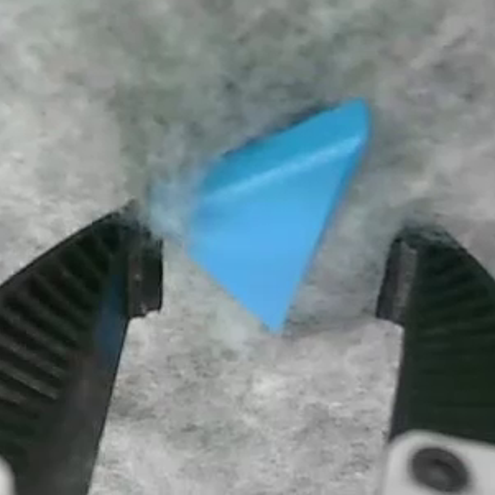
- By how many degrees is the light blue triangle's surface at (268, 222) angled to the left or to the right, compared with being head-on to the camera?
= 10° left
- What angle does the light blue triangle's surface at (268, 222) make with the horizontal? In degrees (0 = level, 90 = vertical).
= 7°
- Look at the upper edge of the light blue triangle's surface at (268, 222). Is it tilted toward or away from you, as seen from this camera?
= toward
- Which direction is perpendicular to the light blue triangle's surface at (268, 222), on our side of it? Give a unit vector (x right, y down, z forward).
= [-0.14, 0.73, -0.66]
